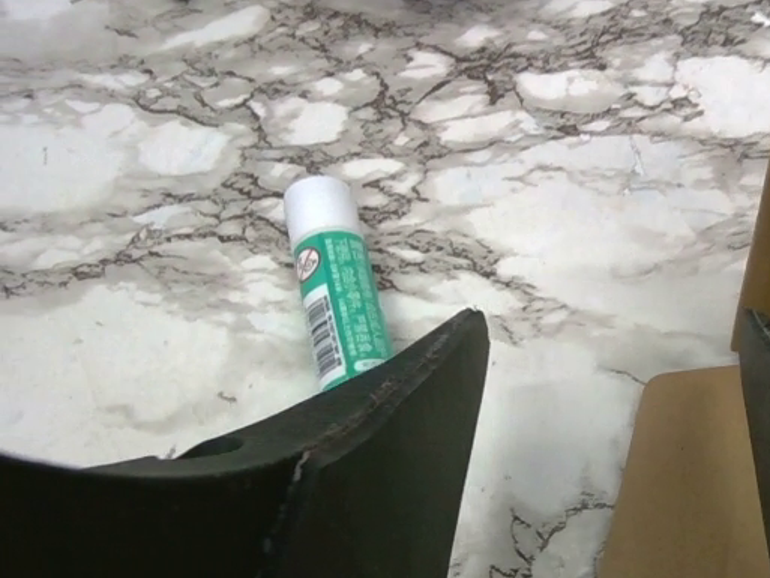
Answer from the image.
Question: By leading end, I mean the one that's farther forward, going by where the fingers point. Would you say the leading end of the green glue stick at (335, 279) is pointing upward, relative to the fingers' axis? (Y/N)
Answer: Y

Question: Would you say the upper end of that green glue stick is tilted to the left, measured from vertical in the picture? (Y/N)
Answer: Y

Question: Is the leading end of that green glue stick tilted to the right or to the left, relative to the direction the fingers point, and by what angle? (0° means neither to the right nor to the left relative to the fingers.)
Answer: Left by 25°.

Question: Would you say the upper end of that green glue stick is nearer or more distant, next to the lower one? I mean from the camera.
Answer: More distant.

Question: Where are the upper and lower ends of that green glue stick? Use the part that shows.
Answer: (309, 176) and (361, 379)

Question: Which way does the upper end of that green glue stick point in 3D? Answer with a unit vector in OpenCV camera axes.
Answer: x=-0.24, y=-0.83, z=0.50

